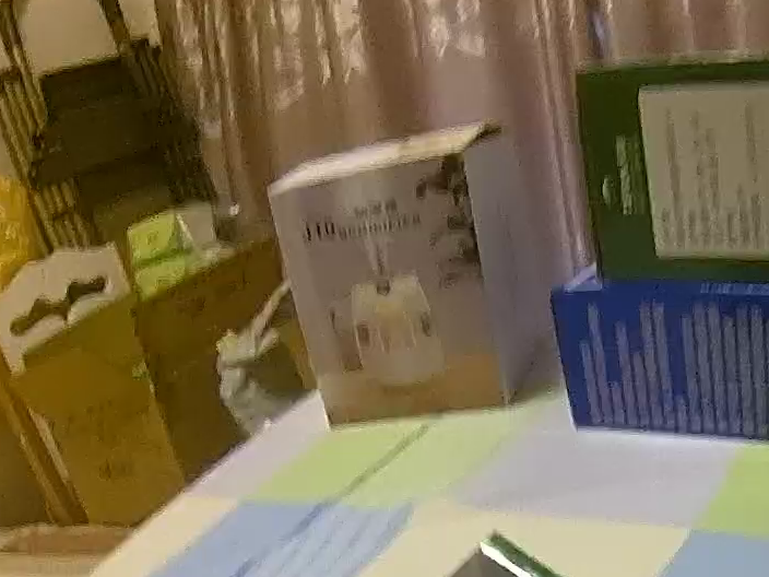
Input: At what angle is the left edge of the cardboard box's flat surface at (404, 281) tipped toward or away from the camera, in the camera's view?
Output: away by 20°
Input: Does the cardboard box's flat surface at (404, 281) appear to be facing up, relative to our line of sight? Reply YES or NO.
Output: NO
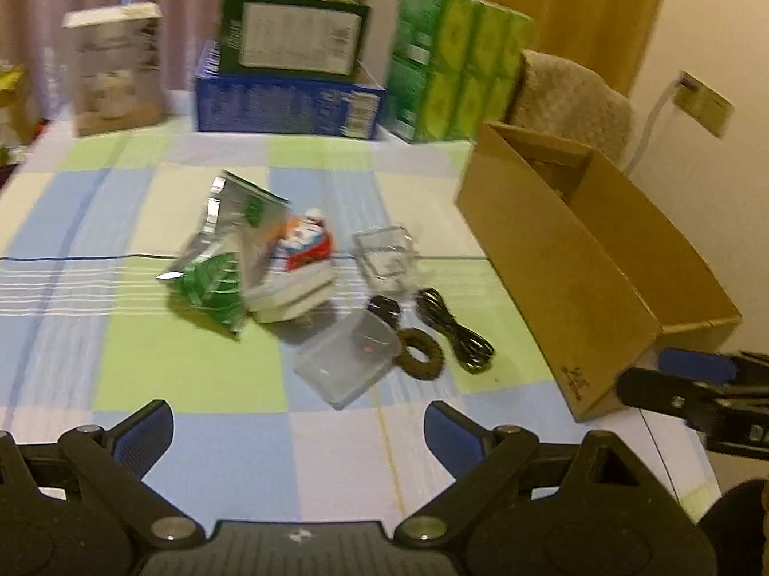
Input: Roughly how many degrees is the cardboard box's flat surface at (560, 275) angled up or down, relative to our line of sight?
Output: down by 3°
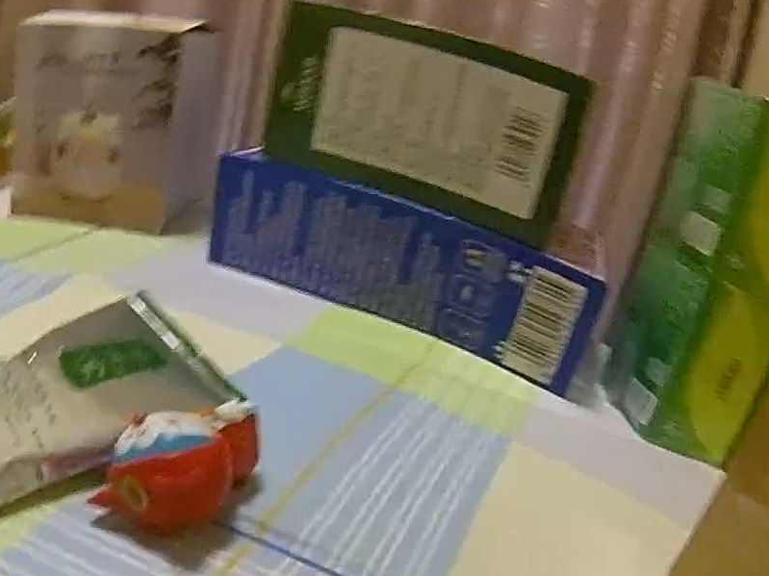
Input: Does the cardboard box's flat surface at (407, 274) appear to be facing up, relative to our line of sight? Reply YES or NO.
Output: NO
